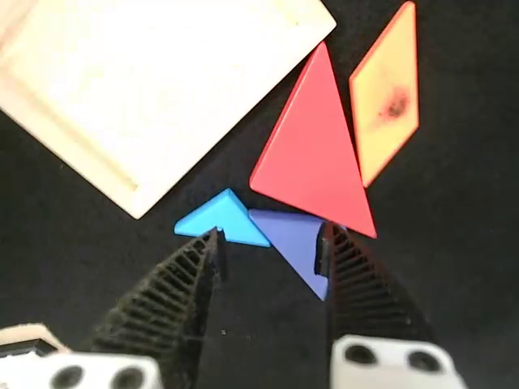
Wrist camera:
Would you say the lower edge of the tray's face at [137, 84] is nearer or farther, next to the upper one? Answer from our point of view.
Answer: farther
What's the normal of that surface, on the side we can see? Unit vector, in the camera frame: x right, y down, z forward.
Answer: (0.01, 0.43, -0.90)
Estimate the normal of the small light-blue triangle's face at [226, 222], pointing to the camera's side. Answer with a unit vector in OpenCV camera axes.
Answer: (0.02, 0.50, -0.87)
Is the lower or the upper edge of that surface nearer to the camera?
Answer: the upper edge
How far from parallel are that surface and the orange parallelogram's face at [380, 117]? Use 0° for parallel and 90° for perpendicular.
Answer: 7°
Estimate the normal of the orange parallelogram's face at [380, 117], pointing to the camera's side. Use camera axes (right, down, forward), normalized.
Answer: (-0.11, 0.49, -0.86)
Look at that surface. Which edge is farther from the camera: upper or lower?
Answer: the lower edge
